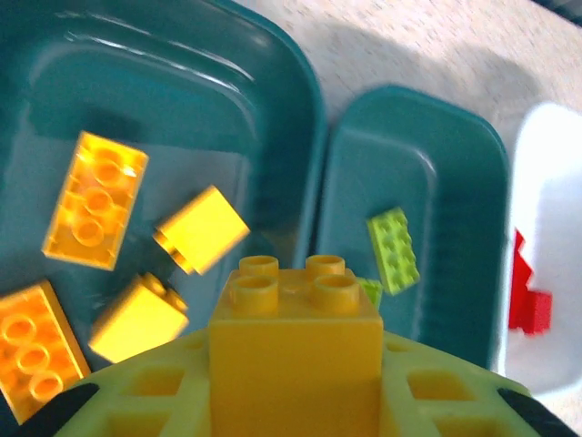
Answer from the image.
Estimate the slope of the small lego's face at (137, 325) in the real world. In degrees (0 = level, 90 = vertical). 2°
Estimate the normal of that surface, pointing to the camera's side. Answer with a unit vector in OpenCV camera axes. [0.44, 0.05, -0.90]
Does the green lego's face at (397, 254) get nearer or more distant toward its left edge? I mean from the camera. Nearer
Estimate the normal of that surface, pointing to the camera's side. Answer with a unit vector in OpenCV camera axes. [0.39, 0.05, -0.92]
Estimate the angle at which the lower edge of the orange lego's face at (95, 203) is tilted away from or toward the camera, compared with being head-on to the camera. 0°
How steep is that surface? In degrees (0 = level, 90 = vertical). 2°
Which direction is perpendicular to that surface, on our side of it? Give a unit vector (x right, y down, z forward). [0.42, 0.03, -0.91]
